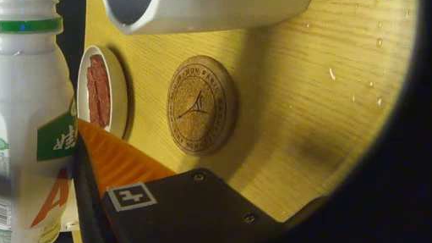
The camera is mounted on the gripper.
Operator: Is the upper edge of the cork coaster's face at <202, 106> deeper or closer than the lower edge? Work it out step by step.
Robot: Normal (right, down, forward): (-0.73, 0.17, -0.66)
Result: closer
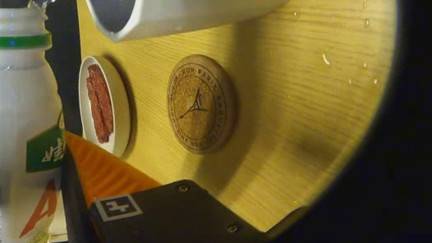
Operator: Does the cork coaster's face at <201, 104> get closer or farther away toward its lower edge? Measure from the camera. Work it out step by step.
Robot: Normal (right, down, forward): (-0.72, 0.25, -0.65)
Result: farther away
